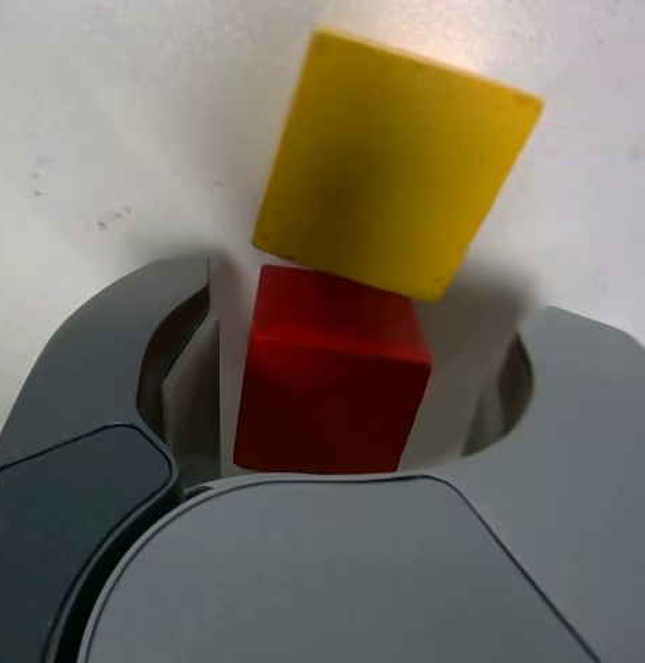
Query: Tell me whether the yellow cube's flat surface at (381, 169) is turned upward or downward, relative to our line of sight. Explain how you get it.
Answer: Normal (right, down, forward): [-0.03, 0.53, -0.85]
Result: downward
